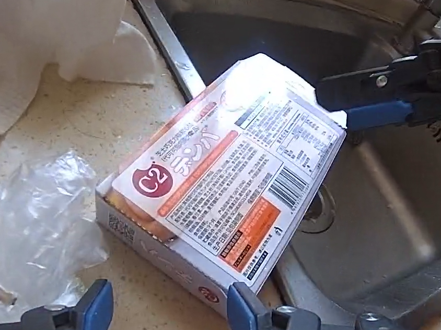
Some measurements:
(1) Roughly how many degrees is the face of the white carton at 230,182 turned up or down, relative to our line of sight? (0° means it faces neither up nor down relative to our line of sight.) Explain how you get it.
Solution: Normal (right, down, forward): x=0.27, y=-0.55, z=-0.79
Result: Up by 33°.
